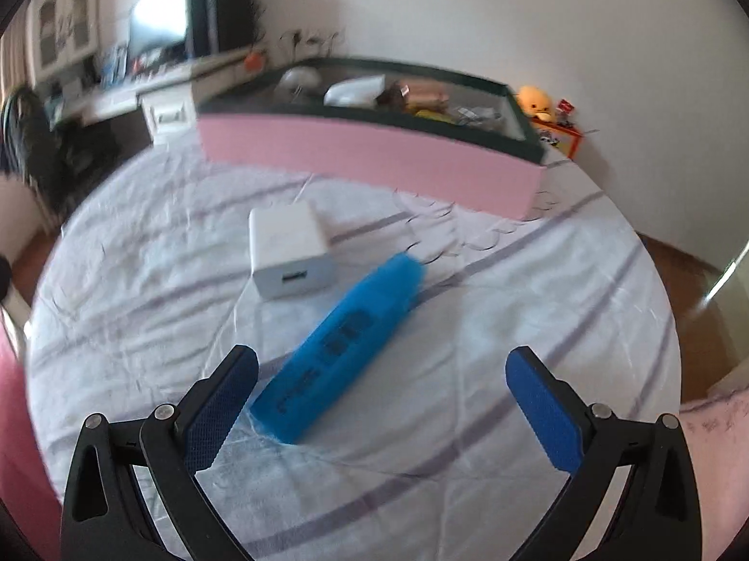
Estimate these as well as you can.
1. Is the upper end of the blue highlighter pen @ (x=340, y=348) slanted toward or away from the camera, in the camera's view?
away
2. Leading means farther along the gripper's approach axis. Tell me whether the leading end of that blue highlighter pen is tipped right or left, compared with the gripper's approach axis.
right
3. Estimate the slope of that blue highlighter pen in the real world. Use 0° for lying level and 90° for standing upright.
4 degrees
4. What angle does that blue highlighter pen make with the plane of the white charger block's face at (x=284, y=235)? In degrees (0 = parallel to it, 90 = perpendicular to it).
5 degrees
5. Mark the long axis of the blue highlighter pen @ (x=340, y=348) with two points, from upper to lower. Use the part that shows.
(x=414, y=258) and (x=264, y=436)
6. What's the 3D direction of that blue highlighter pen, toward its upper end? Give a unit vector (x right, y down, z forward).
(0.58, -0.66, 0.48)
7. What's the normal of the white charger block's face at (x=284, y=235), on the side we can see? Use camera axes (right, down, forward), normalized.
(0.04, -0.65, -0.76)
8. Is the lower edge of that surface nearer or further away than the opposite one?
nearer
